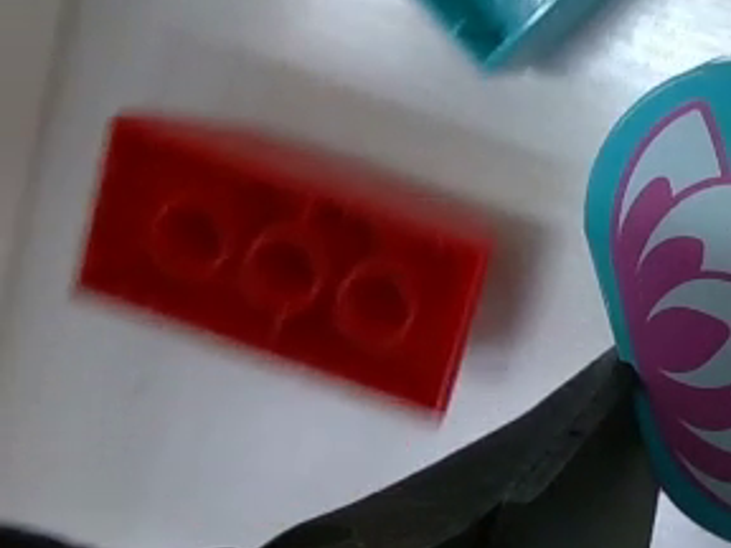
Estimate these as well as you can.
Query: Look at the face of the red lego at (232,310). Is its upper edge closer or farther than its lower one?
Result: Closer.
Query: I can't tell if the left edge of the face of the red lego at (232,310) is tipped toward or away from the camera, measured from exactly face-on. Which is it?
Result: Away from the camera.
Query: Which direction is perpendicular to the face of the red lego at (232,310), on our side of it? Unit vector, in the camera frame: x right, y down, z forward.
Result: x=-0.45, y=0.19, z=-0.87
